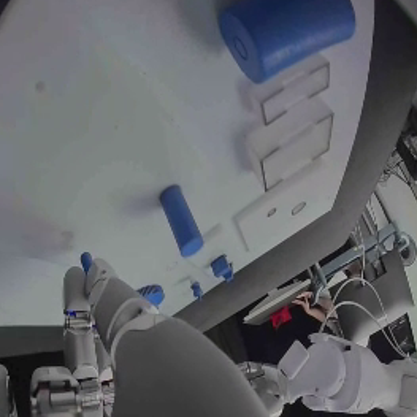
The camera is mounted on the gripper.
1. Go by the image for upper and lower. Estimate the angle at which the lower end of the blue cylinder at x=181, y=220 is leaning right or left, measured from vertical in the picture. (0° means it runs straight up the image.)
Right by 23°
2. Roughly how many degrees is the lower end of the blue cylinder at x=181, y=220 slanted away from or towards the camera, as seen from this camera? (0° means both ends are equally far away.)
Towards by 37°
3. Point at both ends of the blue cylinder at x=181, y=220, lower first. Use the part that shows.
x=194, y=253 and x=167, y=188
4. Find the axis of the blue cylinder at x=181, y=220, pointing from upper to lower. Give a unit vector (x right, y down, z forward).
(0.42, 0.70, -0.58)
